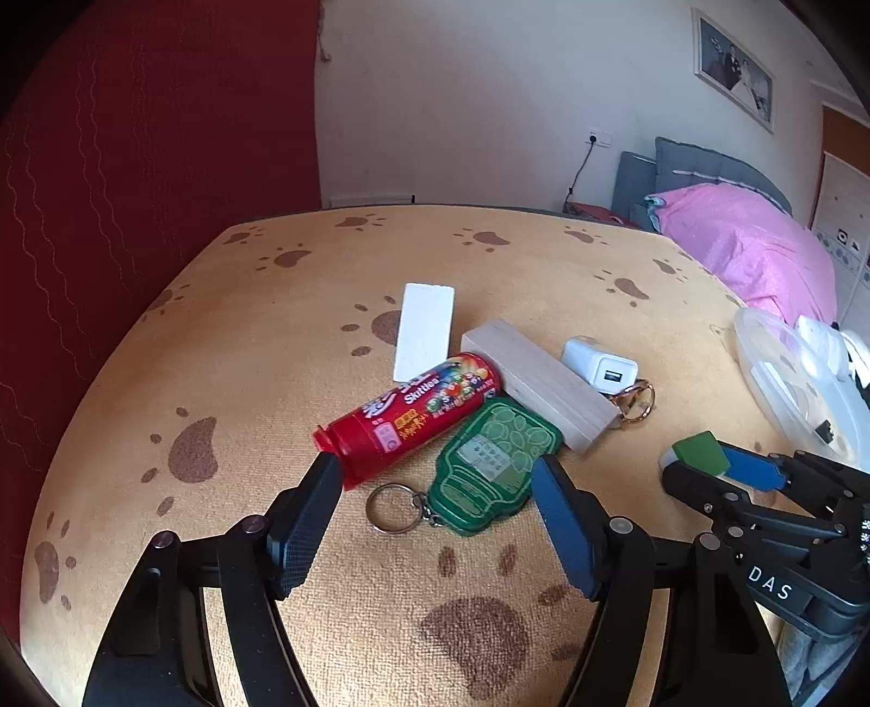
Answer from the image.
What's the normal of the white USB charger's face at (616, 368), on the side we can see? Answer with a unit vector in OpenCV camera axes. x=0.03, y=0.15, z=-0.99
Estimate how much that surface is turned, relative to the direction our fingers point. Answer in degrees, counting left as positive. -1
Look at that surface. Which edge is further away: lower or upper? the lower edge
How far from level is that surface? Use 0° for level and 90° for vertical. 57 degrees
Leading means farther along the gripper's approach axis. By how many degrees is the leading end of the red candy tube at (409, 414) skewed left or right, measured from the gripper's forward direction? 54 degrees right
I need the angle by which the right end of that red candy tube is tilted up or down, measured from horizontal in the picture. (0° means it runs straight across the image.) 32 degrees up
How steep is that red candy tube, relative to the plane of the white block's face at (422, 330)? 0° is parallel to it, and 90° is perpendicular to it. 30 degrees
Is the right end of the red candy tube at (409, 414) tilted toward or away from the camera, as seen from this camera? away from the camera
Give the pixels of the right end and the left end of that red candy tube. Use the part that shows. (490, 362) and (328, 465)
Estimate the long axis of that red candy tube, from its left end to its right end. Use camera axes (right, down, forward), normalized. x=0.76, y=-0.43, z=0.48
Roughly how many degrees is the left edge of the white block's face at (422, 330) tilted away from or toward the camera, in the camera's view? 7 degrees away from the camera
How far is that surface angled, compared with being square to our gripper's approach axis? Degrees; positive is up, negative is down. 19
